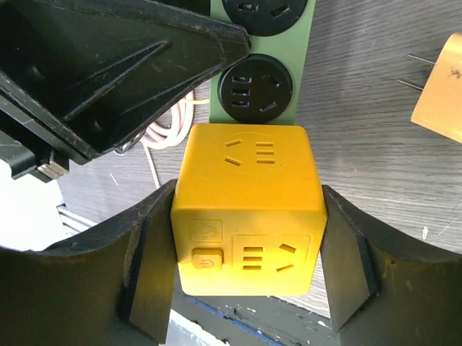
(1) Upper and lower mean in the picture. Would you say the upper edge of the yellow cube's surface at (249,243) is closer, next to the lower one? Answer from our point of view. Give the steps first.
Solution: Normal (right, down, forward): x=-0.04, y=0.56, z=-0.82
Result: Yes.
